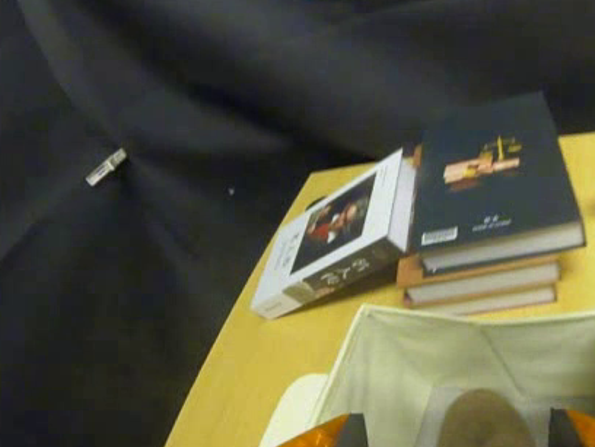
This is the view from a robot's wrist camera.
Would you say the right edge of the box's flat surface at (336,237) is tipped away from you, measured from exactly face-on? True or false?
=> False.
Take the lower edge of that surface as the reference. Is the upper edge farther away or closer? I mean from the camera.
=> Farther away.
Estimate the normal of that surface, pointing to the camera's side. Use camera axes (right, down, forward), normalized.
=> (-0.76, -0.56, -0.33)
